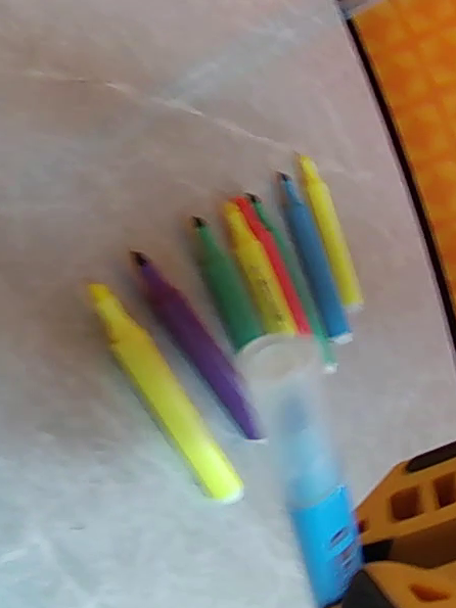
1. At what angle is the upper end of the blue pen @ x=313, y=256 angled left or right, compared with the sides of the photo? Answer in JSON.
{"direction": "left", "degrees": 19}
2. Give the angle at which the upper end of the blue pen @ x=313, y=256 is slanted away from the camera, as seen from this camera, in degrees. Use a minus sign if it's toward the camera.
2
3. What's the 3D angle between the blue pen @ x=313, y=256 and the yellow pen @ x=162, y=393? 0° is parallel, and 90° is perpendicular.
21°
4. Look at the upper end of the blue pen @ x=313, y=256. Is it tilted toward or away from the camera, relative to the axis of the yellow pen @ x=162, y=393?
Away
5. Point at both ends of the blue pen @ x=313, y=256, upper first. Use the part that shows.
x=282, y=172 and x=341, y=341
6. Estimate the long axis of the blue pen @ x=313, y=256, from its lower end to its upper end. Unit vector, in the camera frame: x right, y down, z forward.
x=-0.32, y=-0.95, z=0.02
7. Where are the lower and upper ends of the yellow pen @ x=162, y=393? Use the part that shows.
x=232, y=502 and x=93, y=283
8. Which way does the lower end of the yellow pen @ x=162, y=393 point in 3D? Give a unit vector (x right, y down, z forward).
x=0.49, y=0.83, z=0.27
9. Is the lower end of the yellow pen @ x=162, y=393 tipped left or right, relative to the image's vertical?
Right
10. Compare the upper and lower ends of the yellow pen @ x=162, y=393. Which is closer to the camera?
Upper
